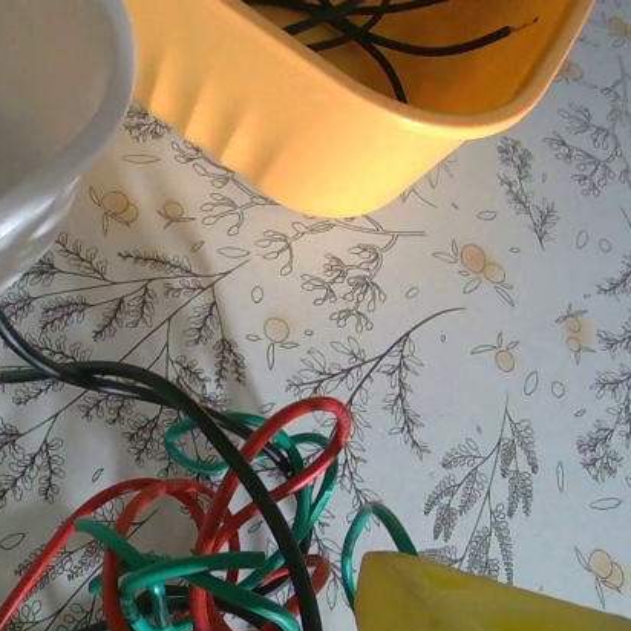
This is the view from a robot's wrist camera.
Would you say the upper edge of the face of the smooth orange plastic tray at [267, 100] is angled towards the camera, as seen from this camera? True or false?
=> True.
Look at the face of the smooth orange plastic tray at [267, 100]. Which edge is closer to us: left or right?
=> The right edge.
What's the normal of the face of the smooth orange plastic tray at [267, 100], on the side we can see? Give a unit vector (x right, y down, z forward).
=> [-0.42, 0.81, -0.41]
